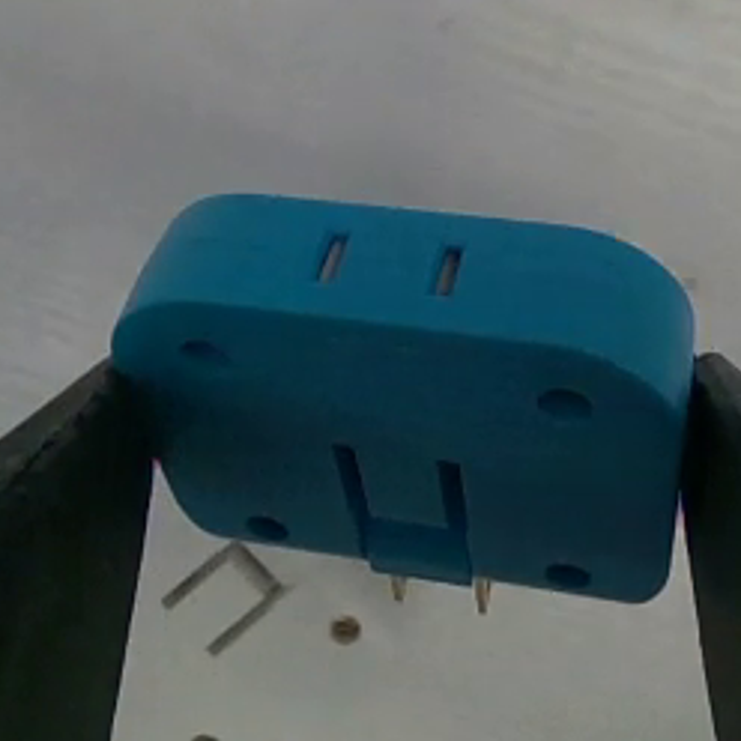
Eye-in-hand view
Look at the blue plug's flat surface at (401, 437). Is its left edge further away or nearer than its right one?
Further away.
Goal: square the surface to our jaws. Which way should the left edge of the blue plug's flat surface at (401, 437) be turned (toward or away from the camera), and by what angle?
Turn it toward the camera by 11°.
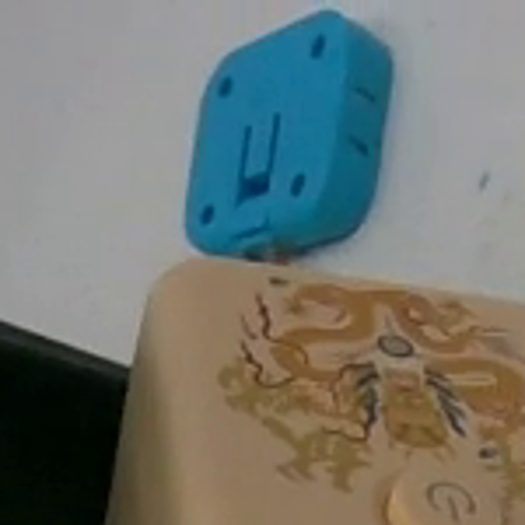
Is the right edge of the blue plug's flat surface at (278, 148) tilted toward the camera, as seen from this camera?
Yes.
